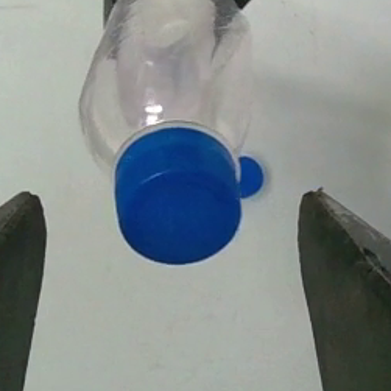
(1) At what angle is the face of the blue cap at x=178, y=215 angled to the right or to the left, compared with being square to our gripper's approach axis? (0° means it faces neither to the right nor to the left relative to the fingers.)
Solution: To the right by 5°.
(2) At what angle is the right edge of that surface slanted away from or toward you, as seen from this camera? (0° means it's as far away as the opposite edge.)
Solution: Away from me by 5°.
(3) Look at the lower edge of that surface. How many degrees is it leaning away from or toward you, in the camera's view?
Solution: Away from me by 31°.
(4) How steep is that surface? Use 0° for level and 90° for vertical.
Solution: 45°.
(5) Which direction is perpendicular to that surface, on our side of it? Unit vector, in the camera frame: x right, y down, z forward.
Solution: [0.10, 0.49, -0.87]
